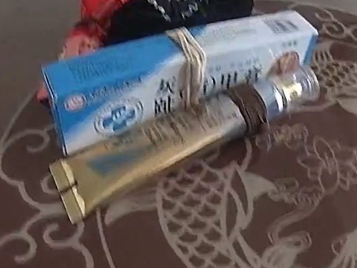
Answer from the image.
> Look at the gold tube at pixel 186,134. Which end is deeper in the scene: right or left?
Right
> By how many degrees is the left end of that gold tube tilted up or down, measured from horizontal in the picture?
25° down
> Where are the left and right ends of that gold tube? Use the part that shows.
58,195 and 315,76
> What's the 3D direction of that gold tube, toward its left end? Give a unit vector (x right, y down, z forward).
(-0.89, 0.42, -0.16)
